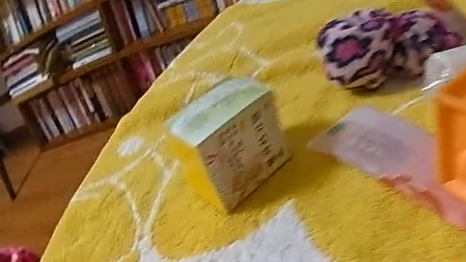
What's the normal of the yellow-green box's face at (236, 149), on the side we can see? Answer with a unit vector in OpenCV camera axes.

[0.52, 0.26, -0.81]

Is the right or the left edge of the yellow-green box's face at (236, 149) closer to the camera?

The left edge.

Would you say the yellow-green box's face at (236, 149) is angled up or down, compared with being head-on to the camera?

Down.

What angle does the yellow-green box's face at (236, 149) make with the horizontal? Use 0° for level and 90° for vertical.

89 deg.

